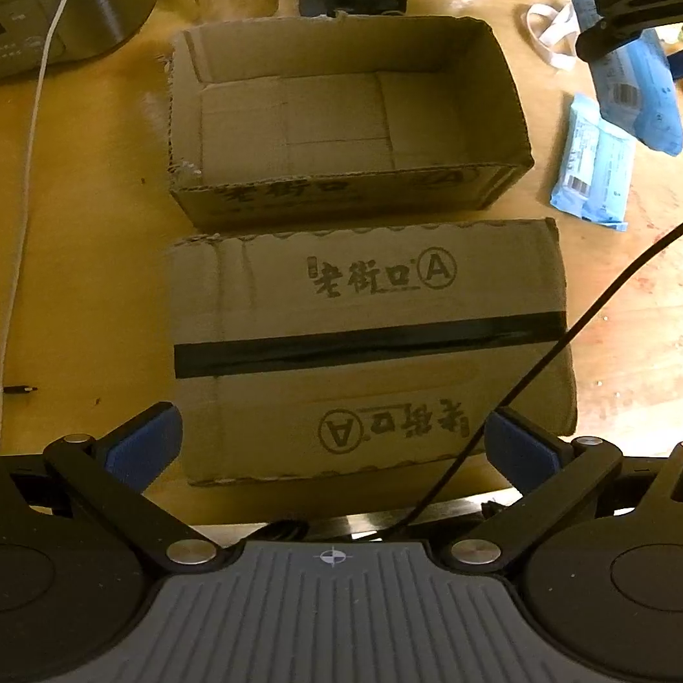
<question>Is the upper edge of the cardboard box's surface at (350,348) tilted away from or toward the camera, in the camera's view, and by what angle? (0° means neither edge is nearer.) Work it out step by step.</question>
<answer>Normal (right, down, forward): [0.10, -0.07, -0.99]
Result: away from the camera by 3 deg</answer>
